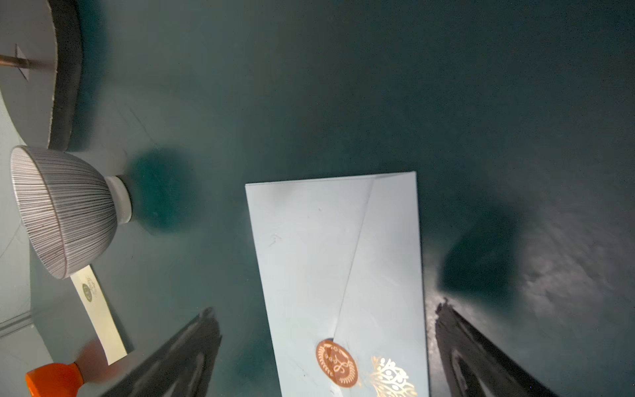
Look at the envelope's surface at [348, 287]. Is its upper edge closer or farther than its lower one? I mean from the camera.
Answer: closer
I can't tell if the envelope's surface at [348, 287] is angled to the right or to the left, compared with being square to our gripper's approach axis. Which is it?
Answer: to the left
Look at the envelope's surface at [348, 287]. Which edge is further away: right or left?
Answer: the left edge
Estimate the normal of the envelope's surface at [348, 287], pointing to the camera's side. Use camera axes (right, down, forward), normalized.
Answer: x=-0.48, y=0.20, z=-0.85
